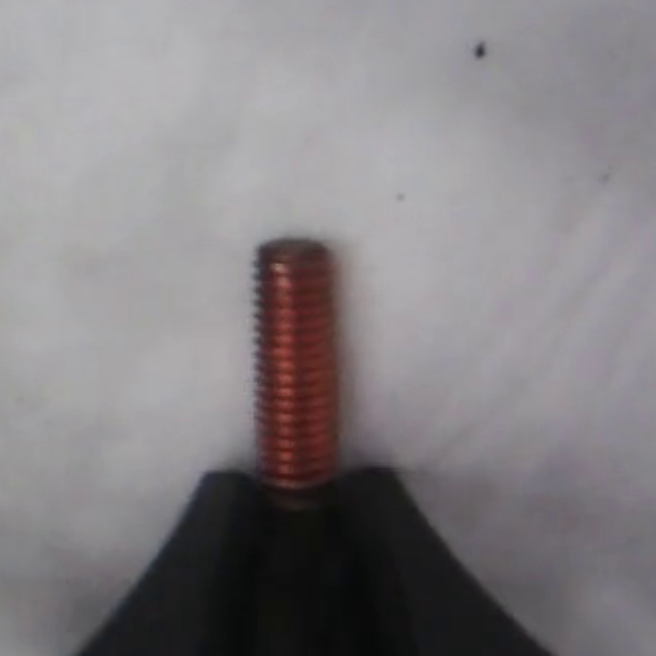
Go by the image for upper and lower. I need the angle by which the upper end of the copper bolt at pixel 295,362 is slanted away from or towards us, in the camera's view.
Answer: 14° towards us
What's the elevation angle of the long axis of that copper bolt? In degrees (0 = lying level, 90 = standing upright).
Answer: 6°
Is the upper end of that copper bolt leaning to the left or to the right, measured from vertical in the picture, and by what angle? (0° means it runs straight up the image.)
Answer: 3° to the left
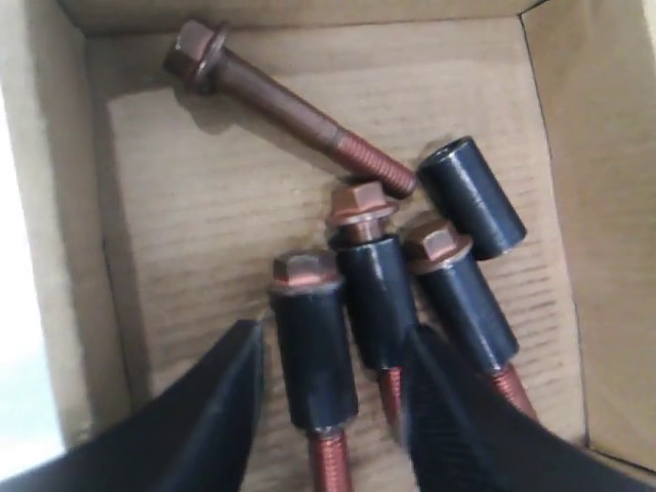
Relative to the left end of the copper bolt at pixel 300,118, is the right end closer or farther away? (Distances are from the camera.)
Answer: Farther away
